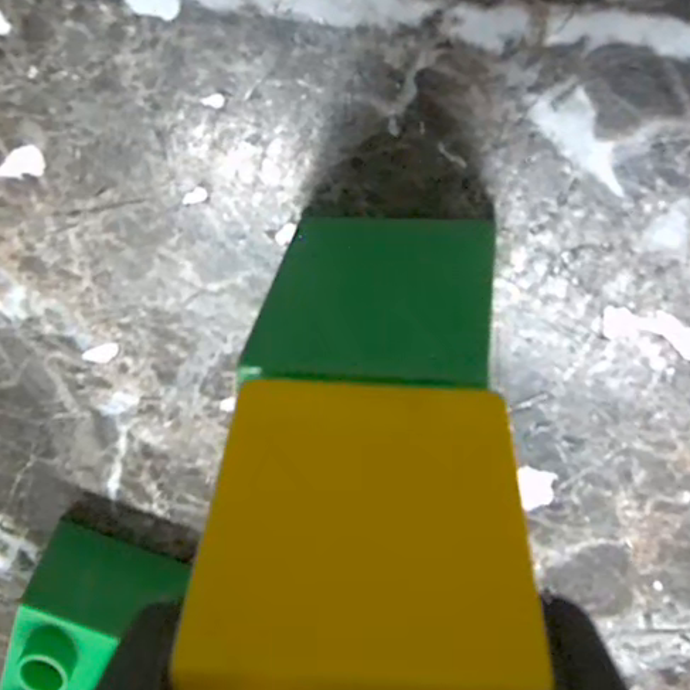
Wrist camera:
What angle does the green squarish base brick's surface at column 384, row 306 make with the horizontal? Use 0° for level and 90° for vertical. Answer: 87 degrees
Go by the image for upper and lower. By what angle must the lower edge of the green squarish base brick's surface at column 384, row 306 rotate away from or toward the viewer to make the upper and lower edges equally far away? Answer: Turn it away from the viewer by 54 degrees
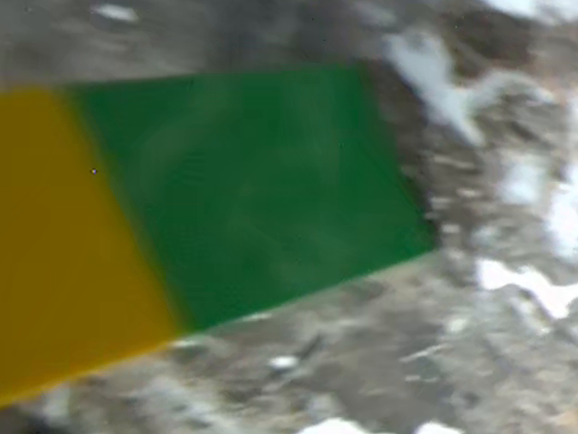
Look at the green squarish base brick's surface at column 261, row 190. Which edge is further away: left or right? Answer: Right
